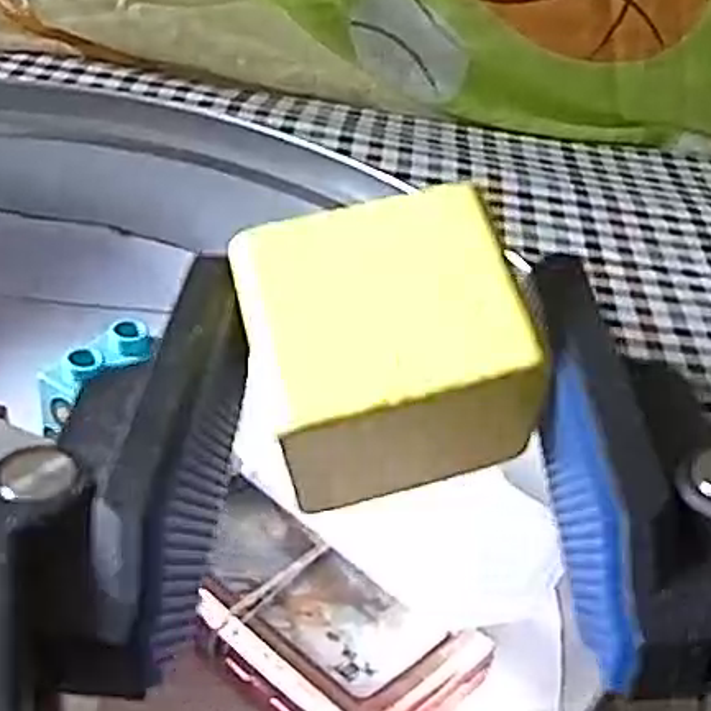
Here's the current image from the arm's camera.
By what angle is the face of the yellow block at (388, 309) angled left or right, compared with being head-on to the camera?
Left by 2 deg.
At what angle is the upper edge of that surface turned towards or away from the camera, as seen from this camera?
Away by 27 deg.
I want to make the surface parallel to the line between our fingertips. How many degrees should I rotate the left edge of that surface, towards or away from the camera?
Turn it towards the camera by 3 deg.
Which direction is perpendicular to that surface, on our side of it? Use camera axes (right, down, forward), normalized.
(-0.06, -0.42, -0.91)
